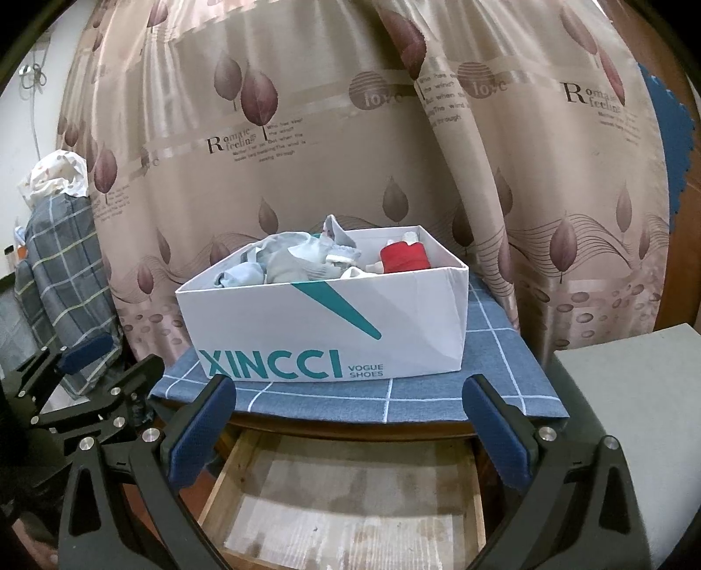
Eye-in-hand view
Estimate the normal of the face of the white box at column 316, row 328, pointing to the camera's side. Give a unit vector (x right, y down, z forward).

x=-0.06, y=0.41, z=-0.91

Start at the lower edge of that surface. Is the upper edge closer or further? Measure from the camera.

Closer.

